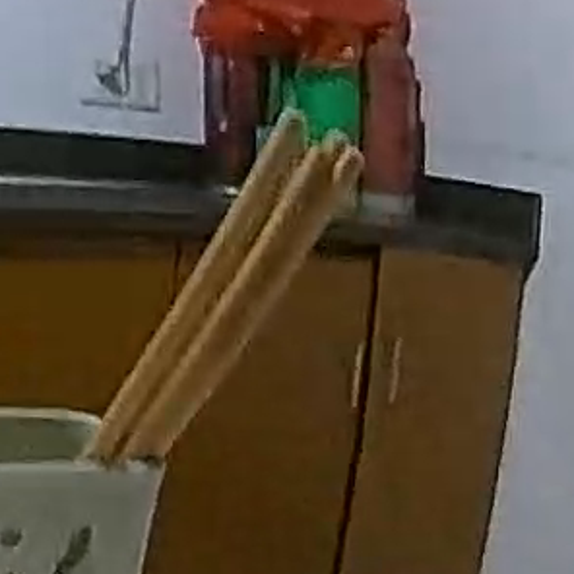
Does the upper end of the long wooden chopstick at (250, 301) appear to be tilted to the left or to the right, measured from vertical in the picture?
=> right
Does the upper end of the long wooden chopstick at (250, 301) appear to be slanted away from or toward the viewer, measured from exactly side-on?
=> toward
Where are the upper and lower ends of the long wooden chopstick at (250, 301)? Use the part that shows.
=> (349, 143) and (144, 457)
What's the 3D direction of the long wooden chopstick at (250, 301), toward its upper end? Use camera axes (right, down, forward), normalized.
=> x=0.57, y=-0.80, z=-0.16
